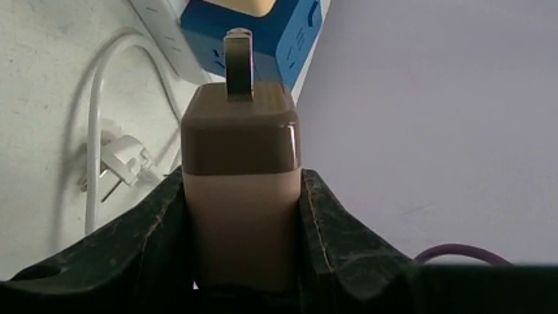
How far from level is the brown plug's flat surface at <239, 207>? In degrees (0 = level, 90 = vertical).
71°

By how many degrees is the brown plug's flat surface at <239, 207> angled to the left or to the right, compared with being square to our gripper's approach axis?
2° to the left

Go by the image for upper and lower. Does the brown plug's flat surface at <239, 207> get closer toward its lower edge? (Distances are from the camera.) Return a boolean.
False

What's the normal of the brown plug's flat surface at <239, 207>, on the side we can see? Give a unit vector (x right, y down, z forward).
x=-0.01, y=0.36, z=-0.93

